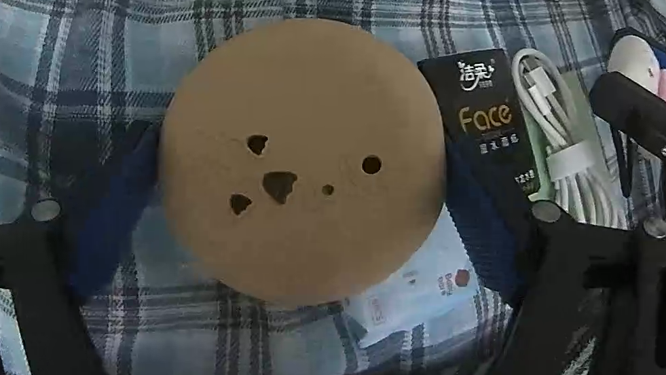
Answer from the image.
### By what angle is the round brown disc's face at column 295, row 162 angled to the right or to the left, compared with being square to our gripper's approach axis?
Left by 4°.

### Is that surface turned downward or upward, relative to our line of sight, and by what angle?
Up by 5°.

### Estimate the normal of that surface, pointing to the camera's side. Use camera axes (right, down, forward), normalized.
(0.05, -0.02, -1.00)

